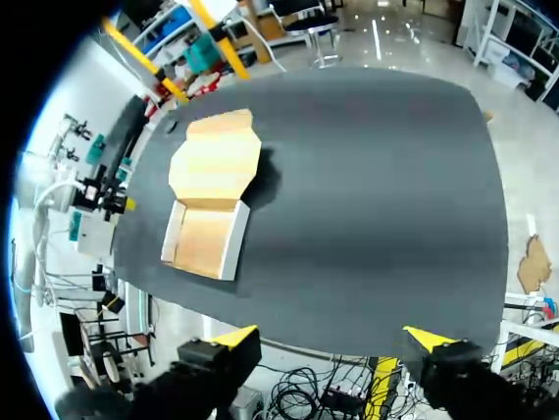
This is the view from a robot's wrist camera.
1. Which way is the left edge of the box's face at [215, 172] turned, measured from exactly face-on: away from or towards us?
Away
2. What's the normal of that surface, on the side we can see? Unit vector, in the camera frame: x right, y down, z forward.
[-0.40, -0.02, -0.92]
